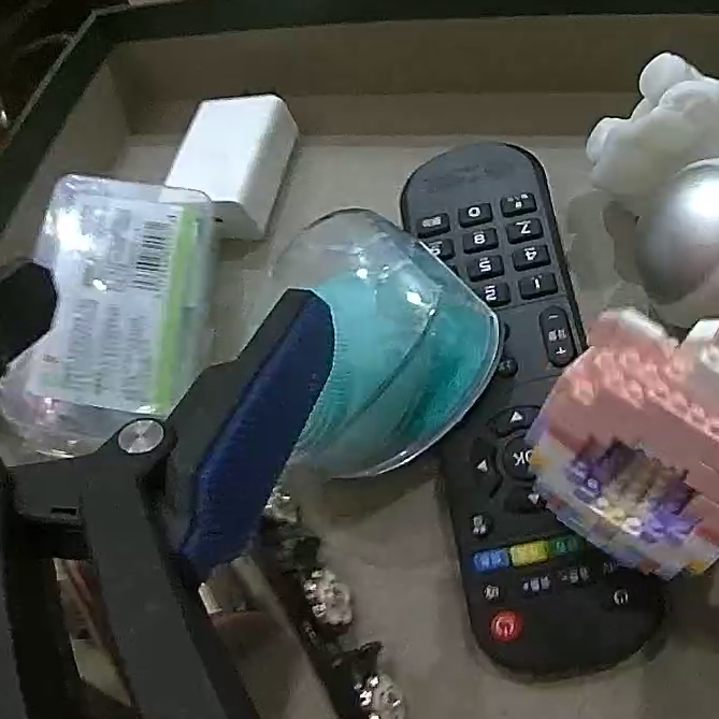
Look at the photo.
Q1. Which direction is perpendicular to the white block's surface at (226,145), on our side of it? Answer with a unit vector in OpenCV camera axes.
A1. x=-0.35, y=-0.37, z=-0.86

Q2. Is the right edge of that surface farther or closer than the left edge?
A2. Closer.

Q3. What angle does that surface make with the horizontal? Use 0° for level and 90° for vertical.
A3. 2°.

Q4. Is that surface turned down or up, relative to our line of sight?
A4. Up.

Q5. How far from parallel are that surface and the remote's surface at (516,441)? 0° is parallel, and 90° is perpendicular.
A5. 3°.

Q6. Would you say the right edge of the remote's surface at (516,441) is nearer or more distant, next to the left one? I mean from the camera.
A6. Nearer.

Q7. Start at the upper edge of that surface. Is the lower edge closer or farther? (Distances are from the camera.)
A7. Closer.

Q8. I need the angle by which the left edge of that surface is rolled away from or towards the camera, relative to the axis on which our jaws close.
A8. Away from the camera by 8°.

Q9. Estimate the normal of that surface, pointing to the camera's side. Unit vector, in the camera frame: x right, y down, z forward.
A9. x=-0.39, y=-0.32, z=-0.86

